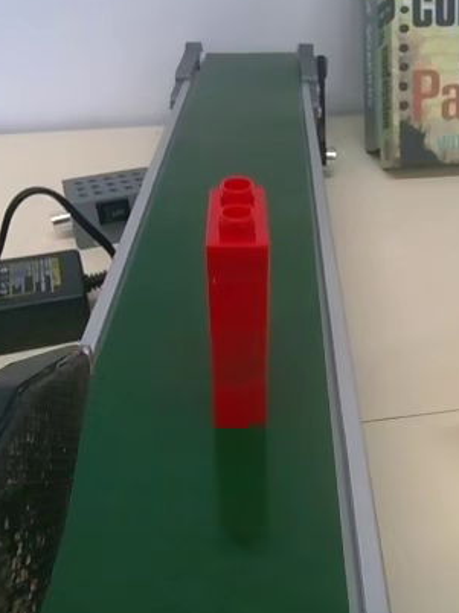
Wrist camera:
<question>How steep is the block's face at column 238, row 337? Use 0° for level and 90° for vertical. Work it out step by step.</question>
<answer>Normal (right, down, forward): x=0.00, y=0.57, z=-0.82
Up: x=-0.01, y=-0.80, z=-0.60
Result: 88 degrees.</answer>
